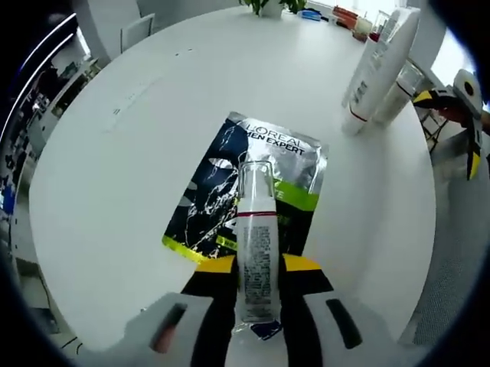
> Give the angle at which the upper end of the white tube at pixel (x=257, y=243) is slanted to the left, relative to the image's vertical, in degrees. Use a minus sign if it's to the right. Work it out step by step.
Ends: upper (x=254, y=161); lower (x=259, y=322)
Result: 2
